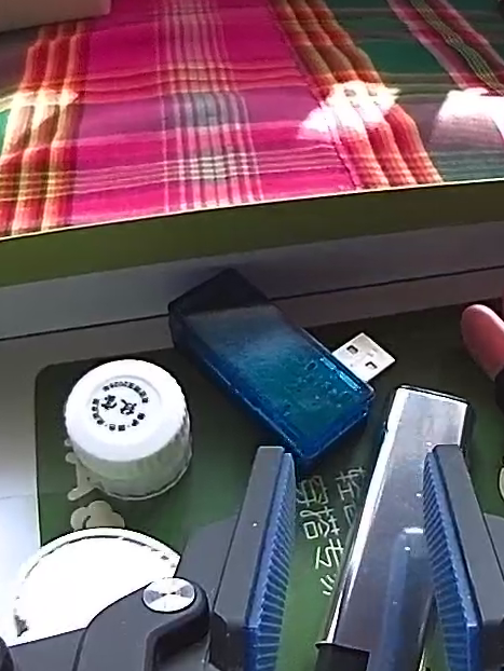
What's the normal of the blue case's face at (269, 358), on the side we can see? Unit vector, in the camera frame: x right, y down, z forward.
(0.00, -0.59, -0.81)

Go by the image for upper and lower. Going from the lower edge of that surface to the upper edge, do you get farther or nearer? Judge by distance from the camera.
farther

